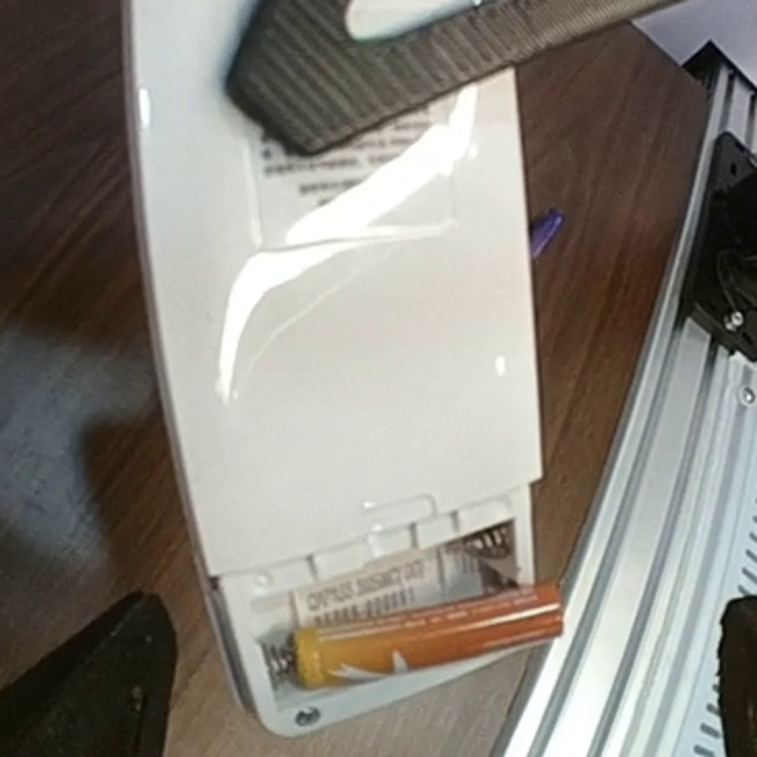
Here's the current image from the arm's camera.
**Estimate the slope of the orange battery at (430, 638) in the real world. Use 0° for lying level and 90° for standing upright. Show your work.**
Ends: right (563, 605); left (295, 662)
Axis, left to right (right, down, forward): x=0.96, y=-0.09, z=0.27
Up: x=0.39, y=-0.32, z=-0.86
Result: 10 deg

